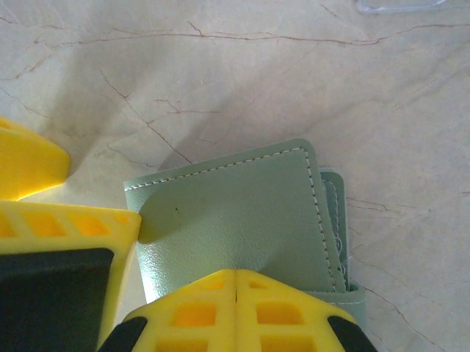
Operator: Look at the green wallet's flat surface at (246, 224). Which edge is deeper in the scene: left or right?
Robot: left
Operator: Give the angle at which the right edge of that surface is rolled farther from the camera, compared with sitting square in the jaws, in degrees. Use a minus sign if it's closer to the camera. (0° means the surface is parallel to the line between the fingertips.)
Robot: -12
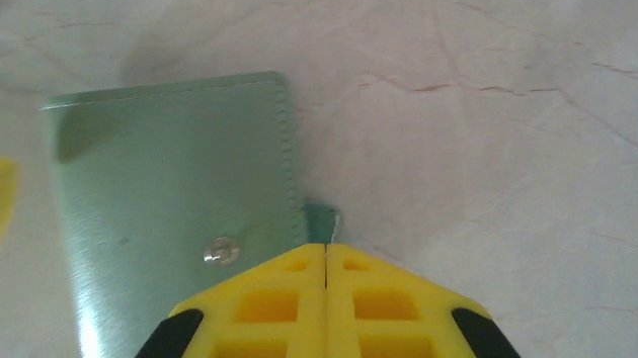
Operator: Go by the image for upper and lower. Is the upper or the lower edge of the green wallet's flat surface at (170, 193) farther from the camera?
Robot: lower
